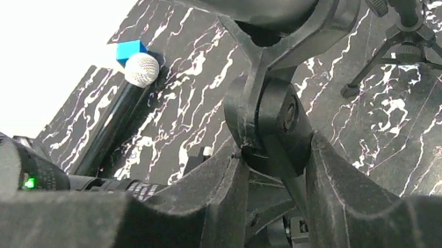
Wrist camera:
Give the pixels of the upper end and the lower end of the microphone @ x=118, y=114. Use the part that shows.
x=151, y=56 and x=81, y=177
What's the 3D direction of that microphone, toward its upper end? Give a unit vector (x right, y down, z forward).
(0.48, -0.86, -0.13)
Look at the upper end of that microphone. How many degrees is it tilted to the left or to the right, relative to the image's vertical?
30 degrees right
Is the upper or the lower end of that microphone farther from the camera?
lower
